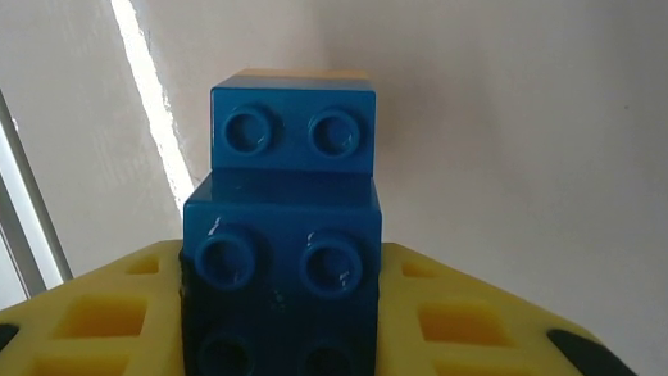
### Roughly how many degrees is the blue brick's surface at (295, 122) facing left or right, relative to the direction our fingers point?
8° left

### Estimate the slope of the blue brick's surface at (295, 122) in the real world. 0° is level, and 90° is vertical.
9°

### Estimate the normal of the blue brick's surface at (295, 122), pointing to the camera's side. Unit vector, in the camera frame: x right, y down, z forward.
x=-0.01, y=0.21, z=-0.98

